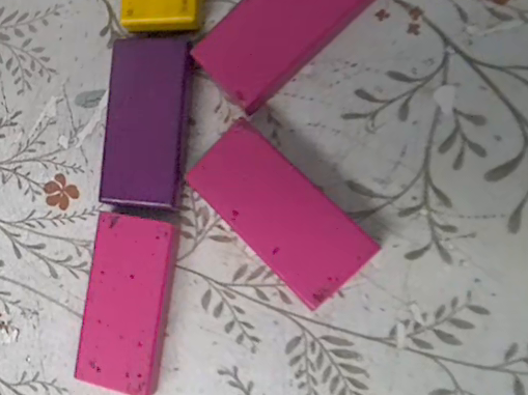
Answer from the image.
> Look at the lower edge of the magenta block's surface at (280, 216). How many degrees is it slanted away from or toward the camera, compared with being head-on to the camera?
toward by 4°
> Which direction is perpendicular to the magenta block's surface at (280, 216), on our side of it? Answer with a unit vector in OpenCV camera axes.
(-0.09, -0.09, -0.99)
